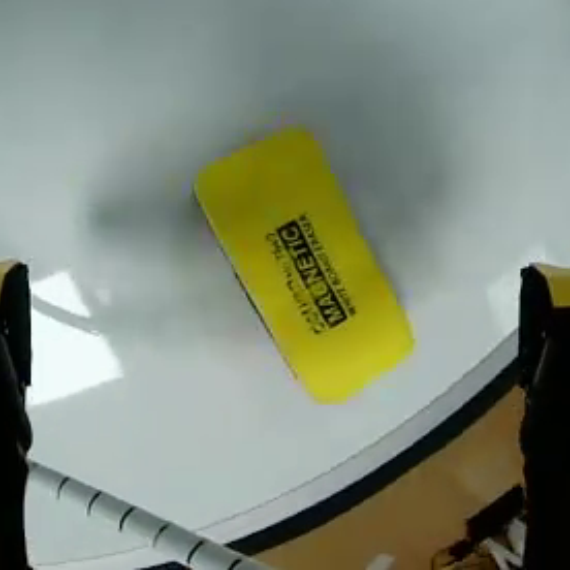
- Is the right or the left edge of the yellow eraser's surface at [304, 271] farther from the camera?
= Right.
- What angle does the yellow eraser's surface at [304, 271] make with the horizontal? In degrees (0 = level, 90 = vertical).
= 2 degrees.
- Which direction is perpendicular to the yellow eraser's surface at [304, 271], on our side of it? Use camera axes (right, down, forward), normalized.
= [0.23, 0.15, -0.96]
